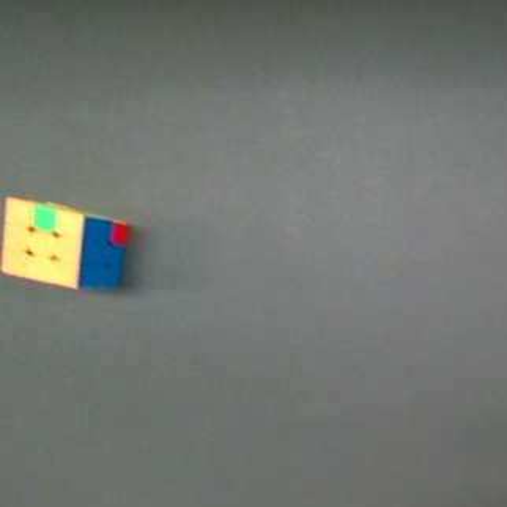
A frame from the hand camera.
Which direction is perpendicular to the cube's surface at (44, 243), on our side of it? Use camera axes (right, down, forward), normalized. [-0.36, 0.02, -0.93]
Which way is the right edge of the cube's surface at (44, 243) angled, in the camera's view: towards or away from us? Towards us
